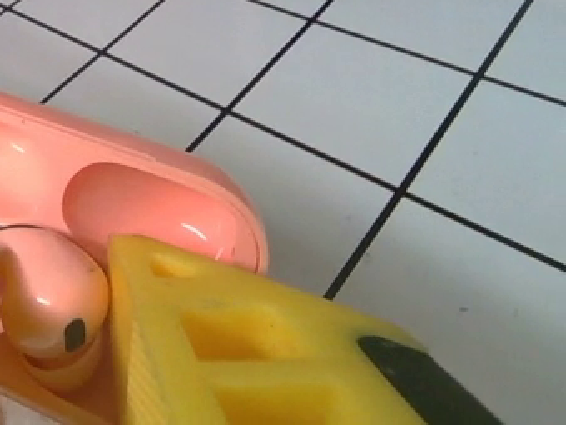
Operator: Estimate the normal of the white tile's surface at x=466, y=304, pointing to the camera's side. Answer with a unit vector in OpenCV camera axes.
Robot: x=0.04, y=-0.59, z=-0.81
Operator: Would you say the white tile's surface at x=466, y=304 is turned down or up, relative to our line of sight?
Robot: Up.
